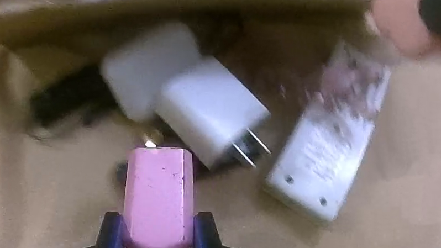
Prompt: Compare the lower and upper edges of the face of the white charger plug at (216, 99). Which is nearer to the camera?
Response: lower

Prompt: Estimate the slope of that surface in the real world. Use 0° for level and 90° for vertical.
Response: 11 degrees

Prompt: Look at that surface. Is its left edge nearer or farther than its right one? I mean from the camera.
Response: nearer

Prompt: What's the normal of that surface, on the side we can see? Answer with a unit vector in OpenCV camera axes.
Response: [0.19, -0.50, -0.85]

